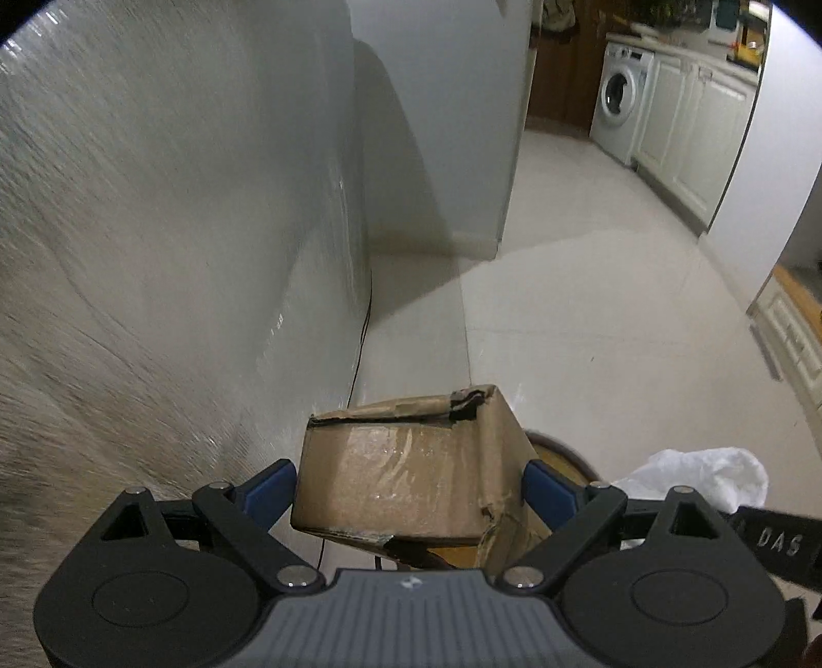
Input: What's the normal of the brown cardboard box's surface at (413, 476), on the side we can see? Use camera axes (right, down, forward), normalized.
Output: [-0.28, -0.59, -0.76]
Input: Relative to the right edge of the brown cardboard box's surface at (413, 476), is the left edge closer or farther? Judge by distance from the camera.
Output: Farther
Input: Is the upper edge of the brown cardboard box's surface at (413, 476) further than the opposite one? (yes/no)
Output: Yes
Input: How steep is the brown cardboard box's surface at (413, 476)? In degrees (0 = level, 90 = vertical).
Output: 19 degrees
